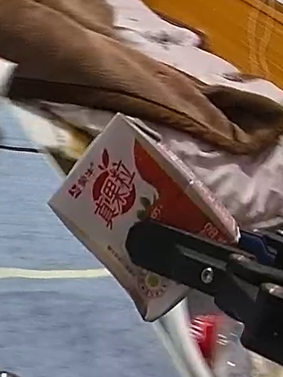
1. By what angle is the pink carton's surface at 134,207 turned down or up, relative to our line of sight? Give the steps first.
Normal (right, down, forward): [-0.19, 0.18, -0.97]
Result: 13 deg down
